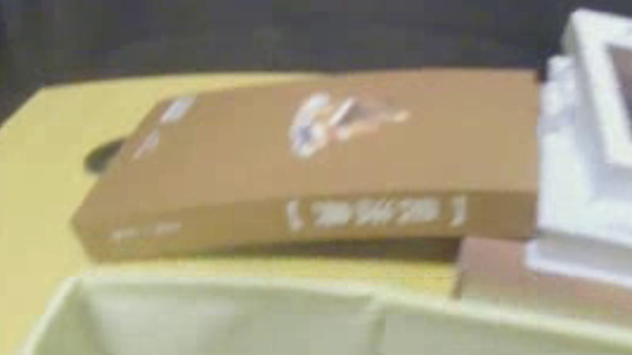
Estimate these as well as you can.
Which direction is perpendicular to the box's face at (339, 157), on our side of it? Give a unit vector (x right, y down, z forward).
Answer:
(-0.13, -0.82, -0.56)
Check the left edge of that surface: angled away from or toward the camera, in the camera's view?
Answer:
away
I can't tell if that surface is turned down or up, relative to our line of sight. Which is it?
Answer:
up
